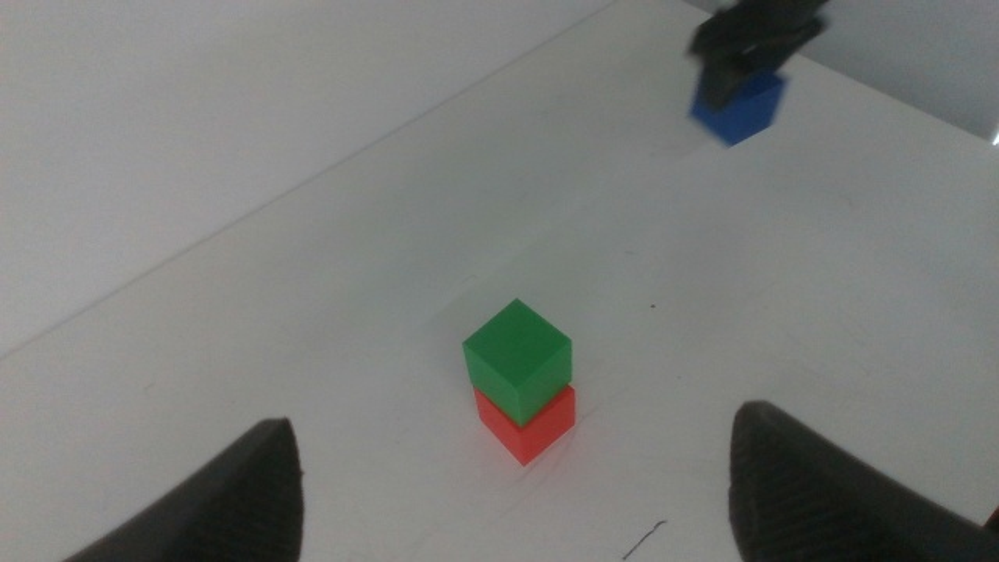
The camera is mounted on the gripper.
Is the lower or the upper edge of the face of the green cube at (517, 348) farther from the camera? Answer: the upper edge
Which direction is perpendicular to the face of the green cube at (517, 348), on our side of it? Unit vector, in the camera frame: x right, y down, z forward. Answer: x=-0.02, y=-0.56, z=-0.83
